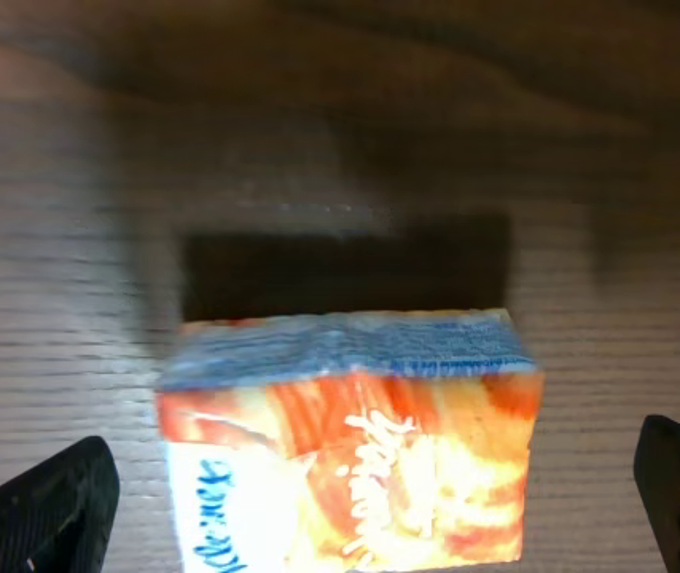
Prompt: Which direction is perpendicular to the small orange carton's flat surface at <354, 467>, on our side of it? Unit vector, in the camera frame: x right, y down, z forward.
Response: (0.04, 0.28, -0.96)

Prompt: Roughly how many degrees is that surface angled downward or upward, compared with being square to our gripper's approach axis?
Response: up by 8 deg

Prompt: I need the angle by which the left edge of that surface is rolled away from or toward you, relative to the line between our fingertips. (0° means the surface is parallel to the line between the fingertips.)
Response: toward by 5 deg

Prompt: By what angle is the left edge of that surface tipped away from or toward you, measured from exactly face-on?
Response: toward by 5 deg

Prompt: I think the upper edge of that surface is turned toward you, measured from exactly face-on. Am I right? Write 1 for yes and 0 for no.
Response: 1

